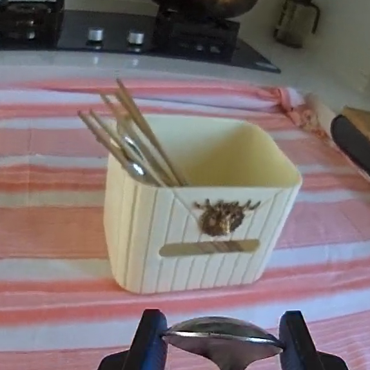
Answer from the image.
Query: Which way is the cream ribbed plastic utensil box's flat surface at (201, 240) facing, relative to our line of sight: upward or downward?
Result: Down.
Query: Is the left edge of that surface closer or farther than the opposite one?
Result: Closer.
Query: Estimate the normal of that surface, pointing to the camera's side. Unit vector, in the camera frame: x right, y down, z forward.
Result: [0.24, 0.59, -0.77]
